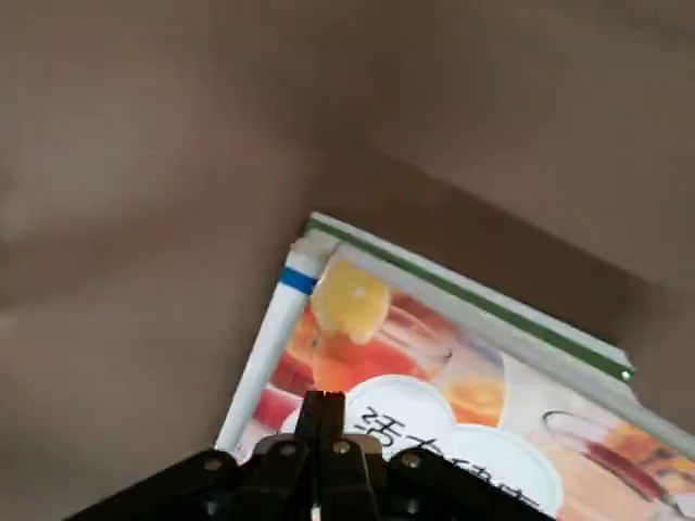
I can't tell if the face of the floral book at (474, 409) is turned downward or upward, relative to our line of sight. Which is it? down
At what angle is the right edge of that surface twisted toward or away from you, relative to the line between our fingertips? 11 degrees toward
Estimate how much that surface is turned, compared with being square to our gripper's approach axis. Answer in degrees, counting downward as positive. 7
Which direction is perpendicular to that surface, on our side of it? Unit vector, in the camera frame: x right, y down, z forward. [-0.20, 0.23, -0.95]
